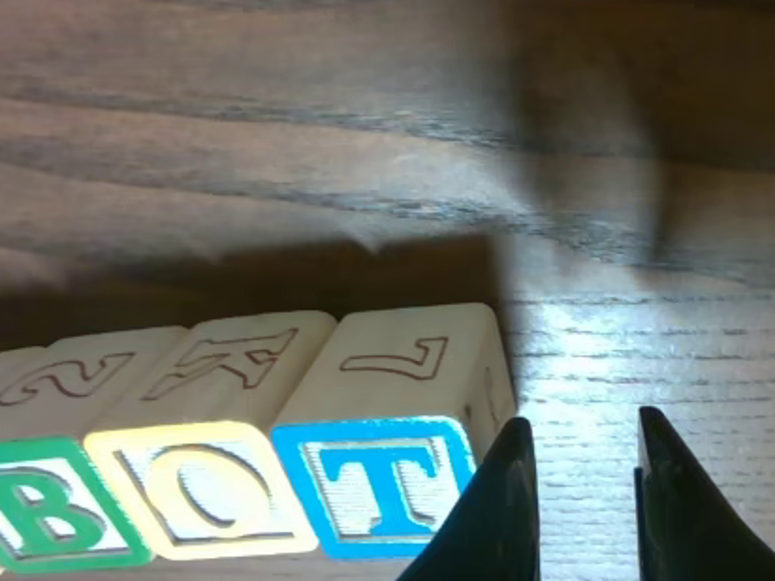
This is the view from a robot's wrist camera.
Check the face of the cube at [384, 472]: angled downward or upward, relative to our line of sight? Down
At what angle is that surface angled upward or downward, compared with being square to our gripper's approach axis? 1° down
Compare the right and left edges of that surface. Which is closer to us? Right
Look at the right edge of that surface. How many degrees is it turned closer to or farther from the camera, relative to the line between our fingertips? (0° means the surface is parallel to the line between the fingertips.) 2° closer
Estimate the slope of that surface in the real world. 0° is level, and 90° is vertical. 1°
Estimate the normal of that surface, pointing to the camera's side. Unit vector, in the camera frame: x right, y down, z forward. x=-0.29, y=0.50, z=-0.82
